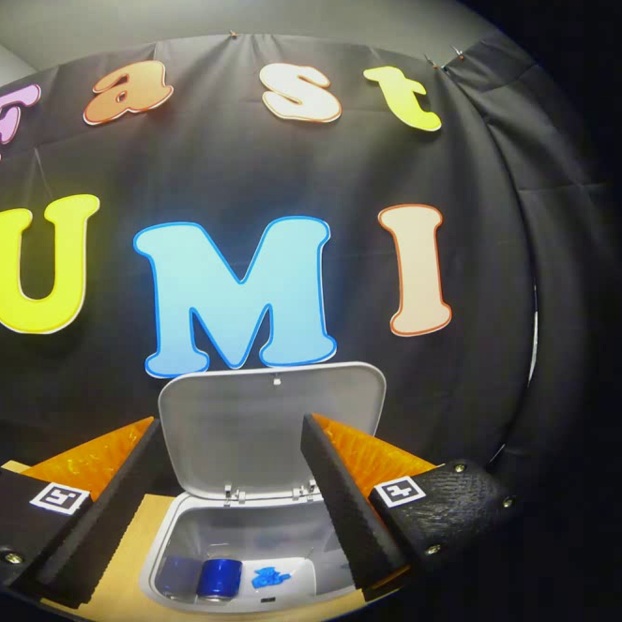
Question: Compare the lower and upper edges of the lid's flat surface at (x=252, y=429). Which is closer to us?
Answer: the upper edge

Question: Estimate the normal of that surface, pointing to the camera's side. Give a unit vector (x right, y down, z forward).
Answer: (0.24, 0.25, -0.94)

